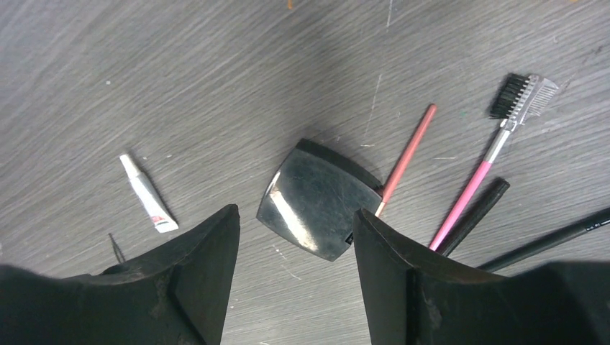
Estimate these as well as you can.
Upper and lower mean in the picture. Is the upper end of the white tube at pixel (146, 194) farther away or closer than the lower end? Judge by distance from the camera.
closer
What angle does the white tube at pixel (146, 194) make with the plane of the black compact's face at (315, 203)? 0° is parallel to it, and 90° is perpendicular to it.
5°
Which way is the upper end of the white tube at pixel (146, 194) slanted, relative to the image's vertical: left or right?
left
